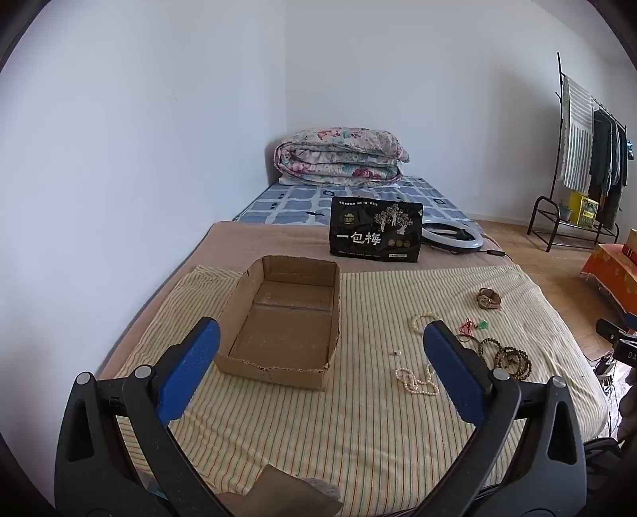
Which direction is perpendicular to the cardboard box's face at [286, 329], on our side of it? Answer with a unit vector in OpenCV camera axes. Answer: [0.01, -0.85, -0.52]
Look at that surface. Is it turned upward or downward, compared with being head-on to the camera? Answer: Upward.
